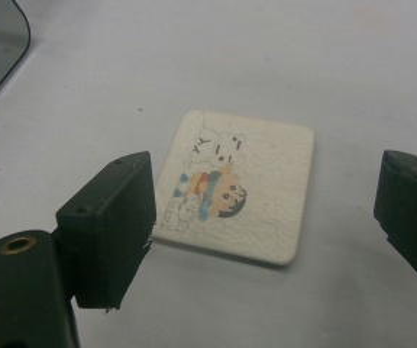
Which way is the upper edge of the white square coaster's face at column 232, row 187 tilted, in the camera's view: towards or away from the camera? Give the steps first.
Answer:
Normal (right, down, forward): (-0.15, -0.44, -0.89)
Result: Away.
